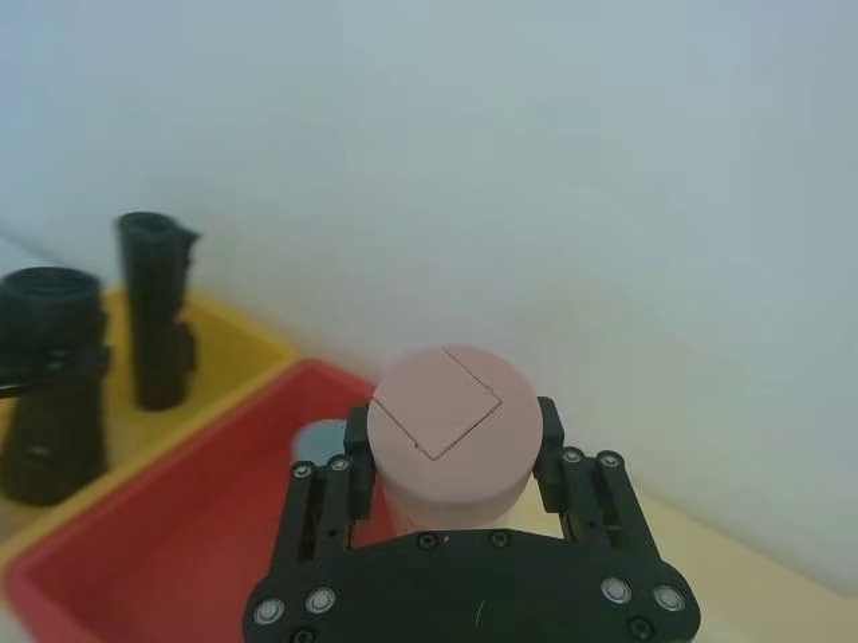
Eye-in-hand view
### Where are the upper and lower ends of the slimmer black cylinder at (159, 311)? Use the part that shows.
(154, 212) and (164, 409)

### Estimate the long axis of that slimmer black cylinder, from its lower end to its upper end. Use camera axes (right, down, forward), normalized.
[0.23, -0.81, -0.53]

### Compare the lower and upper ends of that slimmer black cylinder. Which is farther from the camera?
Lower

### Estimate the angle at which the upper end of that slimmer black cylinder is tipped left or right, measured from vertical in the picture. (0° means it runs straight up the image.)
Left by 3°

